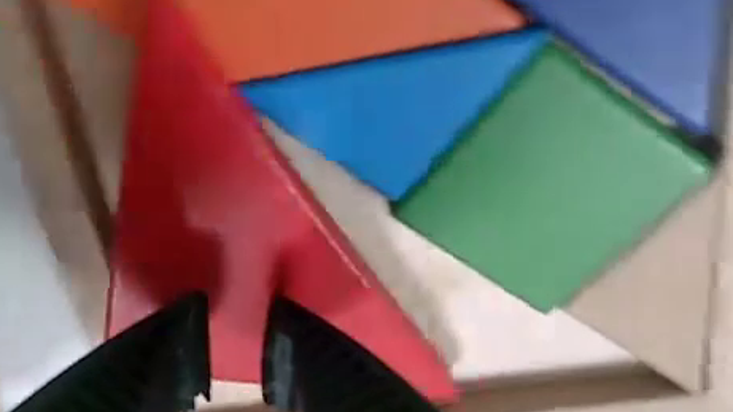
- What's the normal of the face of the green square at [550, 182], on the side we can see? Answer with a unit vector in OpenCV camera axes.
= (0.14, 0.47, -0.87)
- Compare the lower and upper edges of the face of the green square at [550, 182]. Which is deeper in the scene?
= lower
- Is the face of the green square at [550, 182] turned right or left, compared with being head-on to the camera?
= right
